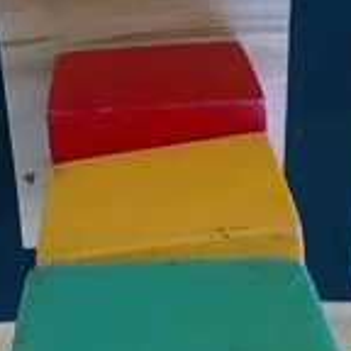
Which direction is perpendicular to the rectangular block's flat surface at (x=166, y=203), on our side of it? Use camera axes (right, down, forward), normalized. (-0.12, -0.89, -0.44)
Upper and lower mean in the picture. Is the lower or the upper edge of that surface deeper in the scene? upper
